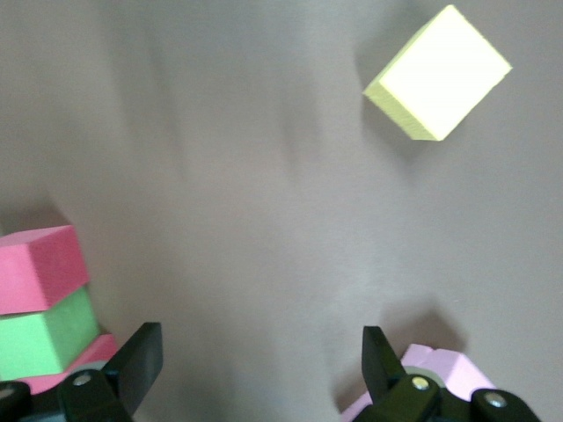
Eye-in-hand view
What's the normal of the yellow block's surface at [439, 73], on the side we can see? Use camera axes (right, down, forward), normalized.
x=-0.05, y=0.22, z=-0.97
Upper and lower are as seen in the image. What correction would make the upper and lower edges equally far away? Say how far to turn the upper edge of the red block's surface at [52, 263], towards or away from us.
Turn it towards us by 8°.
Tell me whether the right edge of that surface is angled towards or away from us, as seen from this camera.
Away from us.
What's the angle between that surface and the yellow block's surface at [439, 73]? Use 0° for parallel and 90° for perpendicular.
90°.
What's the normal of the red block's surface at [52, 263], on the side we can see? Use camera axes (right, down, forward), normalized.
x=0.99, y=-0.13, z=-0.07
